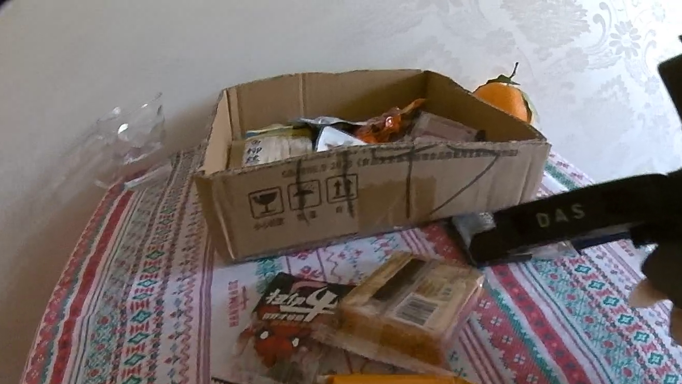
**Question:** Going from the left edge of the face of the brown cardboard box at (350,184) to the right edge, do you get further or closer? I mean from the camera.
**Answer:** Further

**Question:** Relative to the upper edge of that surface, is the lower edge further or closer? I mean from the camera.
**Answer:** Further

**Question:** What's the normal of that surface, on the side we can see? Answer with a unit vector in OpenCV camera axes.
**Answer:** (0.23, 0.48, -0.85)

